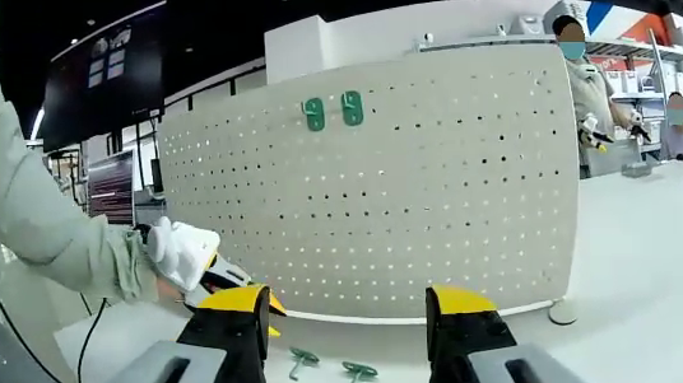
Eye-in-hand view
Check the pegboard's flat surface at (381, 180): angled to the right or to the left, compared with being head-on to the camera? left
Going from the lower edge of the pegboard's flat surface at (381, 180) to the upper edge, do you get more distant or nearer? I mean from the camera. nearer
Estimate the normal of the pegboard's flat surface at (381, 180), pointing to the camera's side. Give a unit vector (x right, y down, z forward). x=-0.30, y=0.19, z=-0.93
